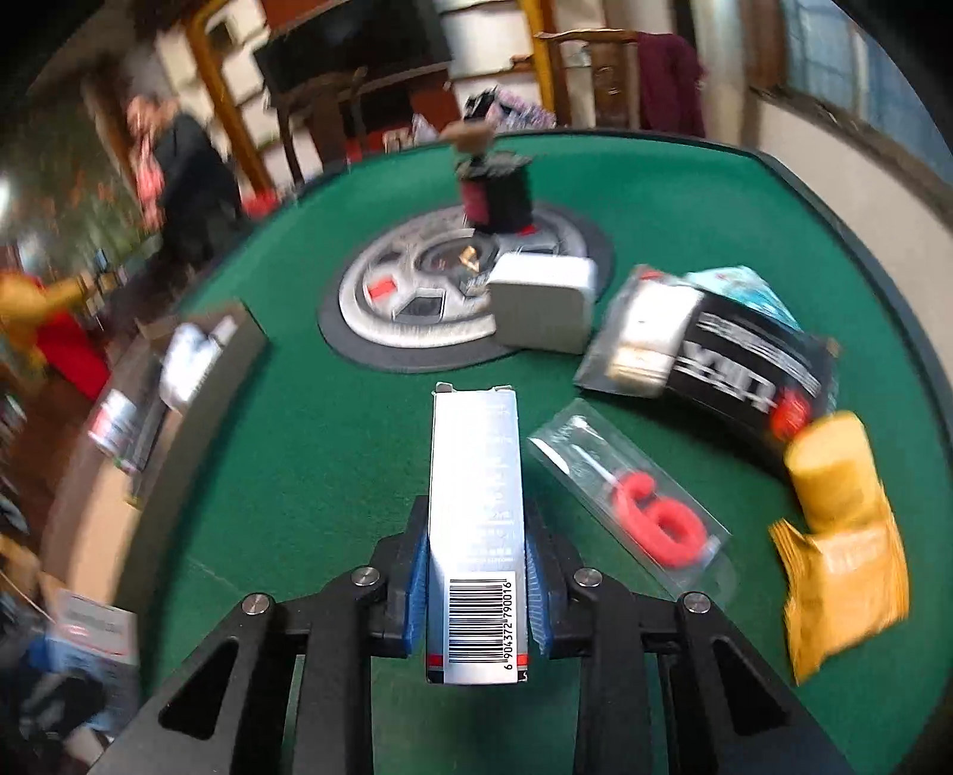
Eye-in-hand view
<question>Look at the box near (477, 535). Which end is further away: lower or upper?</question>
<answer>upper</answer>
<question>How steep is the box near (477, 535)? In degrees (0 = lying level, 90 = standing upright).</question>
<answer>5°</answer>
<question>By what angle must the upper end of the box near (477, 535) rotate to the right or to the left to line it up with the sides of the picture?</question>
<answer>0°</answer>
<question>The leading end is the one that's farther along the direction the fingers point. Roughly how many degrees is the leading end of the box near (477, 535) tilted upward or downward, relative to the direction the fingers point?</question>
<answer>45° up</answer>
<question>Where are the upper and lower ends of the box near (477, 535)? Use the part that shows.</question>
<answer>(478, 383) and (475, 684)</answer>
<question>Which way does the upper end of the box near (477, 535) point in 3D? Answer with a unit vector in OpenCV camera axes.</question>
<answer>(0.00, -0.83, 0.55)</answer>
